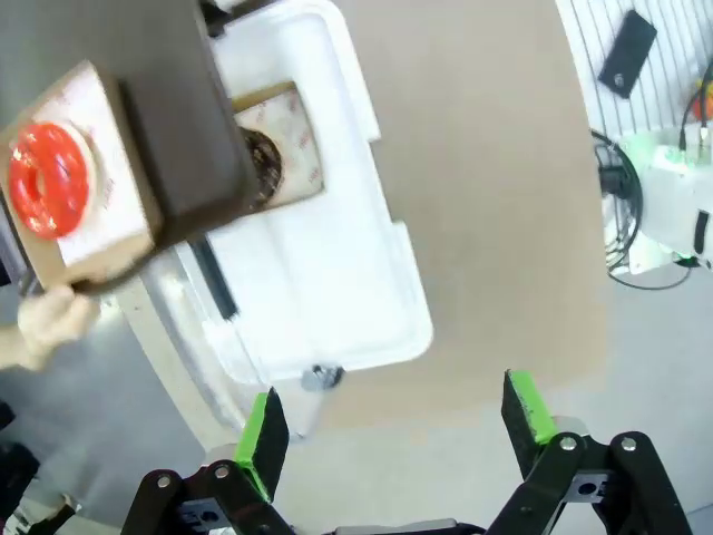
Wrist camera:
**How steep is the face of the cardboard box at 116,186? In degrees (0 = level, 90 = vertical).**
5 deg

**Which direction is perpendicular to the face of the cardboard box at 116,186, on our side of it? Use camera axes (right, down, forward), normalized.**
(-0.02, 0.35, -0.94)

